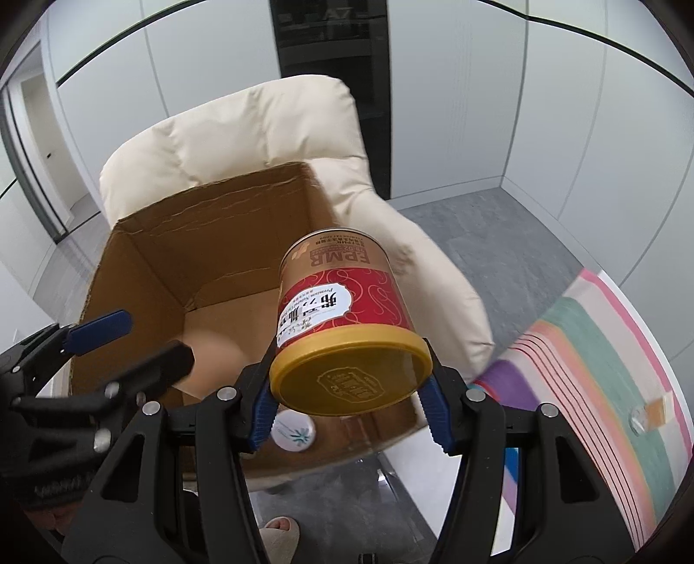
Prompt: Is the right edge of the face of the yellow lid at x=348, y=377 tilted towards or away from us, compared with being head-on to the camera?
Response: away from us

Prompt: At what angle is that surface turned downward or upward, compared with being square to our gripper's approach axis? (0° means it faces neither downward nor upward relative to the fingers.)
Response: 24° downward

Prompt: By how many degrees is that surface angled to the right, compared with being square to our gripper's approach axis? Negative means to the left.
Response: 9

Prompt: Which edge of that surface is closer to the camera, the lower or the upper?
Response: the upper edge

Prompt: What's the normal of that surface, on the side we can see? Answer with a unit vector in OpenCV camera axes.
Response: [0.14, 0.64, -0.76]

